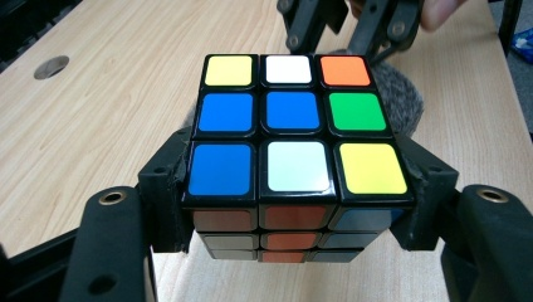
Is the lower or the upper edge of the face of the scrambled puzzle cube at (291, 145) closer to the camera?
The lower edge.
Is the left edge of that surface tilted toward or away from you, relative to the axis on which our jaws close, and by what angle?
Away from me by 1°.
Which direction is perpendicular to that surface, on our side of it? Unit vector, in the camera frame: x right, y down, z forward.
[-0.01, -0.51, -0.86]
